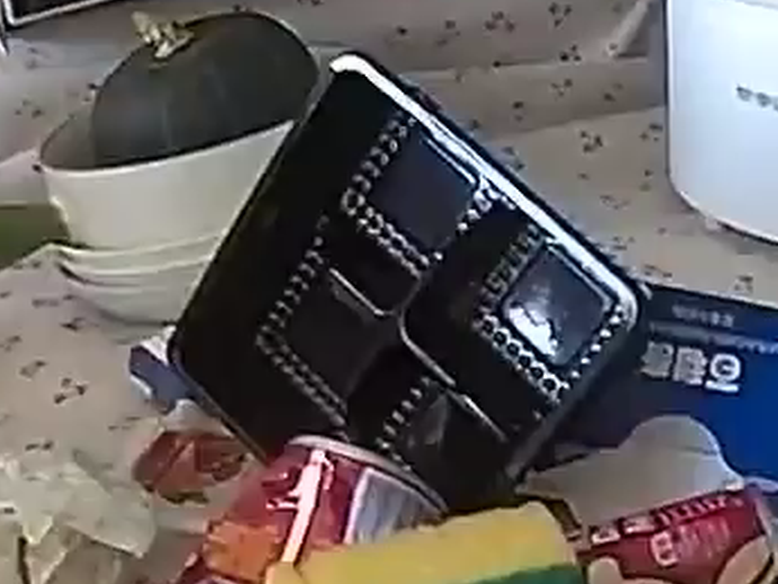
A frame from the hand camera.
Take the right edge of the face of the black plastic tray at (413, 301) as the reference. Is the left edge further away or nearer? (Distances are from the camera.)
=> Further away
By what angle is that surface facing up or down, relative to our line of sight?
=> 4 degrees down
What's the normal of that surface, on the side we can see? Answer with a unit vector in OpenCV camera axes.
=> x=-0.48, y=0.06, z=-0.88
